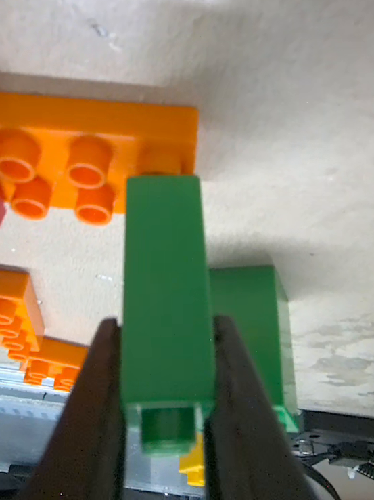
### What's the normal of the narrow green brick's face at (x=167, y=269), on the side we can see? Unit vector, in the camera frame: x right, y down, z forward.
(0.07, -0.37, -0.93)

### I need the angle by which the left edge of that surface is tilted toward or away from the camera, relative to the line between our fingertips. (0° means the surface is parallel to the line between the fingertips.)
1° toward

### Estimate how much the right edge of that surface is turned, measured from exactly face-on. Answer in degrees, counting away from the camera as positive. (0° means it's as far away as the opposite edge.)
2

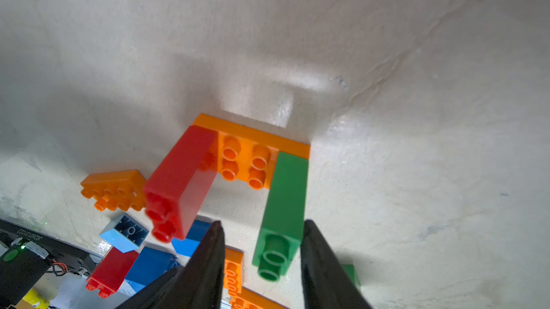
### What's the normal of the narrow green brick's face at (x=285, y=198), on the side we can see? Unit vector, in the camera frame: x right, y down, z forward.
(0.11, -0.65, -0.75)

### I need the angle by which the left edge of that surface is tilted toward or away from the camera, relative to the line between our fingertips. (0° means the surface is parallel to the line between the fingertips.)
4° toward

